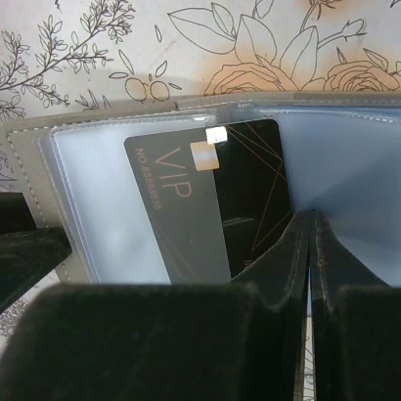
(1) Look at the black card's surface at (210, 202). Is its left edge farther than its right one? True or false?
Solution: True.
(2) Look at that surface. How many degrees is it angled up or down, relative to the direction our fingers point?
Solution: Up by 25°.
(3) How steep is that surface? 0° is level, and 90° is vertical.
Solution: 17°.
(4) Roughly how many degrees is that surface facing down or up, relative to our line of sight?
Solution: Down by 29°.
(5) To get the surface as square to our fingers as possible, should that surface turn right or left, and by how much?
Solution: Turn it left by 5°.
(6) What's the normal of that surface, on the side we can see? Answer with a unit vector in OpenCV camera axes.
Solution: [-0.17, 0.48, -0.86]
